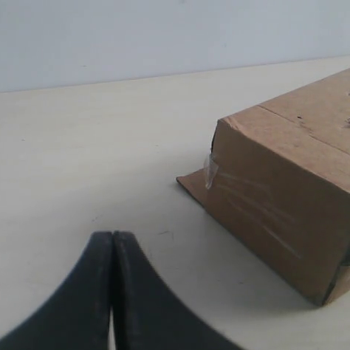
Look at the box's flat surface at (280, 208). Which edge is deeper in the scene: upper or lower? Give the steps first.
Normal (right, down, forward): (-0.81, 0.32, -0.49)
Result: The lower edge.
